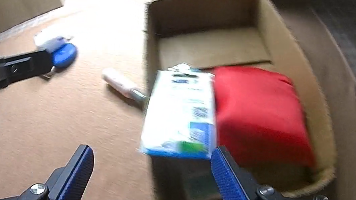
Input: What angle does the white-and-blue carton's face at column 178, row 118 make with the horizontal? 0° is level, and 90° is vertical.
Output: 19 degrees
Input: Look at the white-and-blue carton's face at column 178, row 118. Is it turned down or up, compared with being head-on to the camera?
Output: up
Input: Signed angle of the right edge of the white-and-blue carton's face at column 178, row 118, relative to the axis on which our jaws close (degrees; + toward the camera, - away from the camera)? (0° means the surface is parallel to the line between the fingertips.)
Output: 4
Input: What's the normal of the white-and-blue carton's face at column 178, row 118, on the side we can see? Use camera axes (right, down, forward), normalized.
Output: (0.03, -0.72, -0.70)
